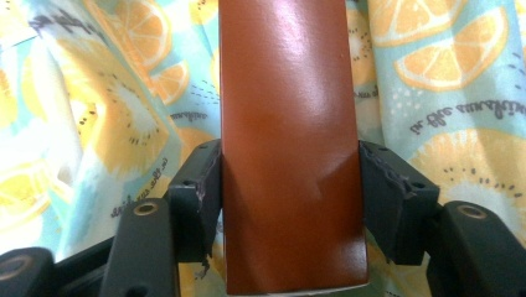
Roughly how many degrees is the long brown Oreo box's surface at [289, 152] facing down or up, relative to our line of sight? 8° up
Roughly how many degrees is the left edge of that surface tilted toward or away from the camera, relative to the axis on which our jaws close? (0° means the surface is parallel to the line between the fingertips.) 2° toward
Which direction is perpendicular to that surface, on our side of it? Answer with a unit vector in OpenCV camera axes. x=0.05, y=-0.16, z=-0.99
